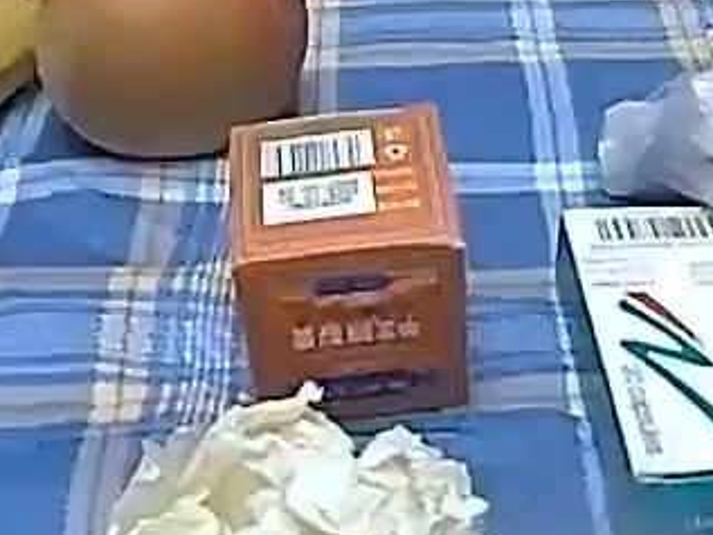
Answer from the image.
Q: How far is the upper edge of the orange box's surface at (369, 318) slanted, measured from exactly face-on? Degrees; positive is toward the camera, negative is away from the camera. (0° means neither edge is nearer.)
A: 42
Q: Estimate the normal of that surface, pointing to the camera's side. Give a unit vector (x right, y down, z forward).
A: [0.08, 0.64, -0.77]
